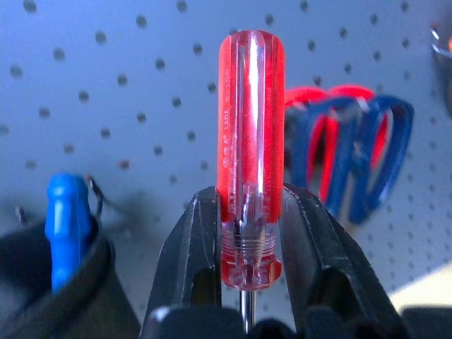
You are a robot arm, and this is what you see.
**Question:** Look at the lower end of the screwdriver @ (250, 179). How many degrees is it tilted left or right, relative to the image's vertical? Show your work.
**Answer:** Ends: lower (251, 332); upper (248, 31)
Result: right by 1°

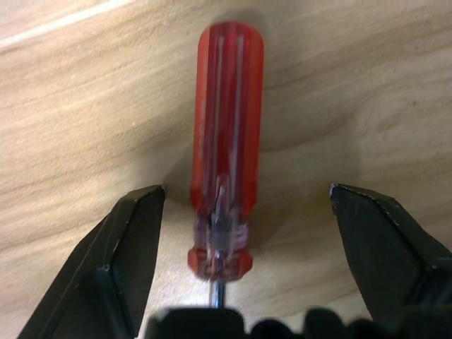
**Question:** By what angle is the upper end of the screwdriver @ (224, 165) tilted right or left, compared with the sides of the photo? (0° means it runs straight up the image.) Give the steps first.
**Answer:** Ends: upper (231, 21); lower (218, 307)
Result: right by 3°

